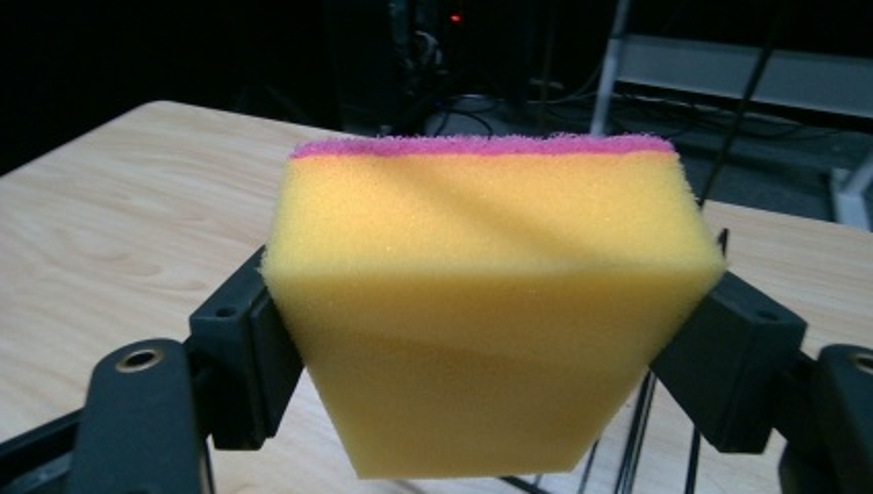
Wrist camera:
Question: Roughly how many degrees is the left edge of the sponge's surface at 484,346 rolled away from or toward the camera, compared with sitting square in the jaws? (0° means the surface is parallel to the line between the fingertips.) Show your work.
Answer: Normal (right, down, forward): (0.03, 0.73, -0.68)
Line between the fingertips: (1.00, 0.01, 0.01)
Result: toward the camera by 2 degrees

